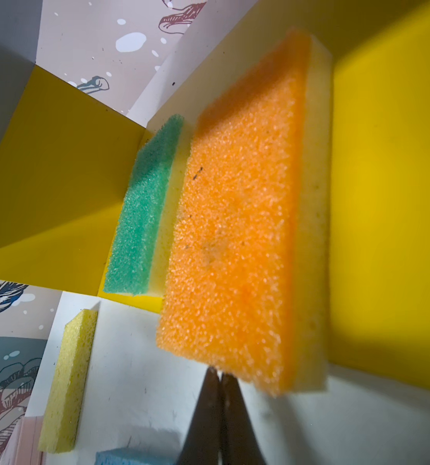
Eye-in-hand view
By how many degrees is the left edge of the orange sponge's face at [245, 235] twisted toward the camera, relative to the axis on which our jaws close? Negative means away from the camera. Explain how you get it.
Normal (right, down, forward): [-0.77, -0.28, -0.57]
Line between the fingertips: [1.00, 0.00, -0.01]
Result: -50
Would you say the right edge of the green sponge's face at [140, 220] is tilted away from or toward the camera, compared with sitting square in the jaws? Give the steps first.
Normal (right, down, forward): [-0.77, -0.29, -0.57]
Line between the fingertips: [1.00, 0.00, -0.01]
Result: toward
